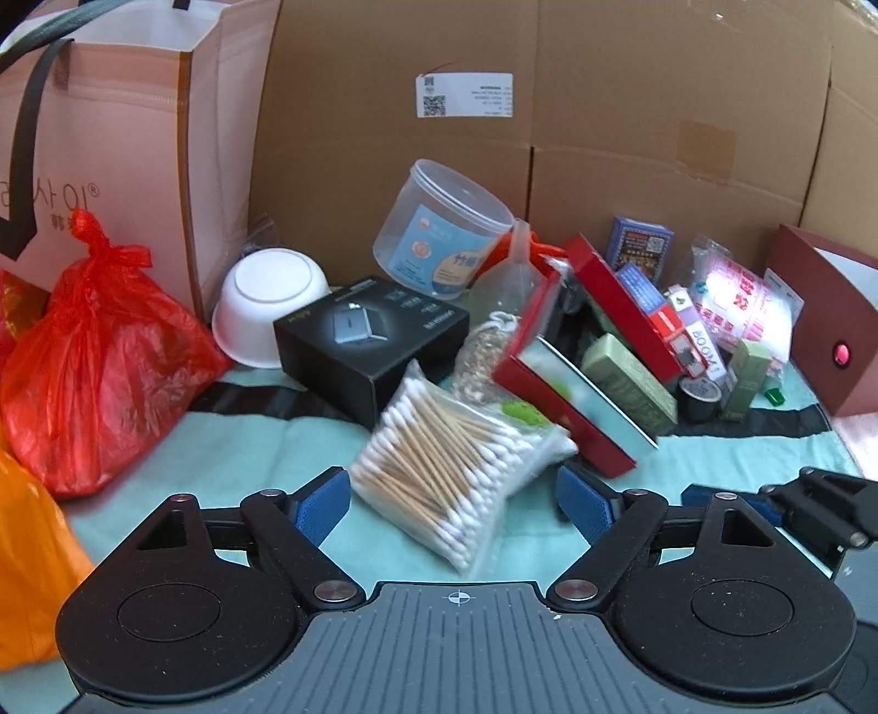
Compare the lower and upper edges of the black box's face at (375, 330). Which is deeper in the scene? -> Upper
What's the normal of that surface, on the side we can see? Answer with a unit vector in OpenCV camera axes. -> x=0.05, y=-0.81, z=-0.59
